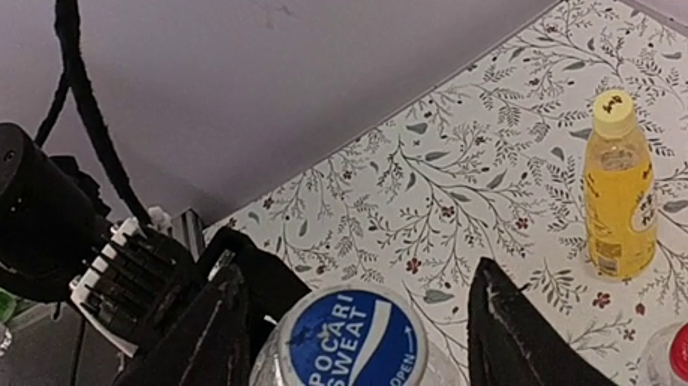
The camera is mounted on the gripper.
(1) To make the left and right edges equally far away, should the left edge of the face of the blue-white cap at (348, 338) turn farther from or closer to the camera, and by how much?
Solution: Turn it farther from the camera by 1°.
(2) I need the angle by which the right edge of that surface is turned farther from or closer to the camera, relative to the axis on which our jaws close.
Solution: Farther from the camera by 2°.
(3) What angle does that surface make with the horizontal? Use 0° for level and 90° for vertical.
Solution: 27°.
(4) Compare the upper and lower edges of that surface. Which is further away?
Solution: The upper edge.
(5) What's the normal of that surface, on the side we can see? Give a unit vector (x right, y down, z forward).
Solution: [0.01, -0.46, -0.89]
